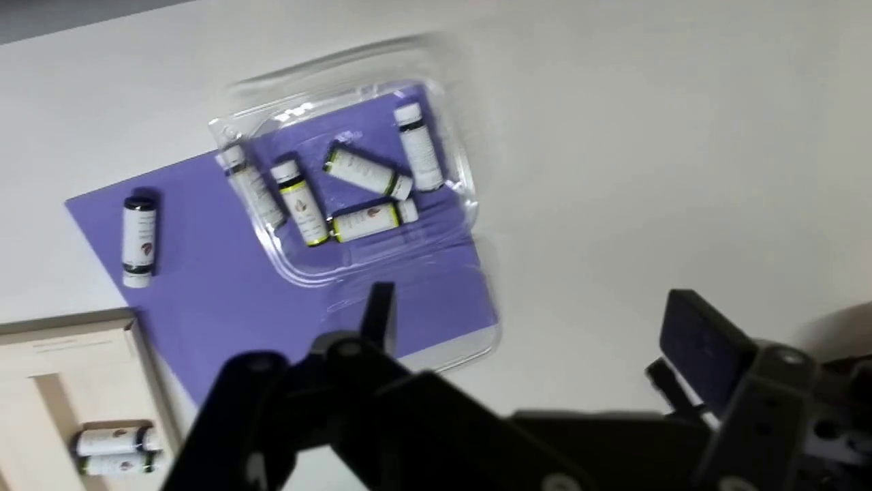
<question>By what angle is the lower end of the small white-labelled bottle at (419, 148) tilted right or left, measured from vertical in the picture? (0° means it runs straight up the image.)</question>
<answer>17 deg right.</answer>
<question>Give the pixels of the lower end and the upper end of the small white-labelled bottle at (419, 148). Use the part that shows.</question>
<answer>(432, 190) and (405, 105)</answer>
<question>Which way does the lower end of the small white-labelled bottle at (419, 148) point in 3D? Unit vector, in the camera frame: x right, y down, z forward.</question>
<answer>(0.29, 0.90, 0.32)</answer>
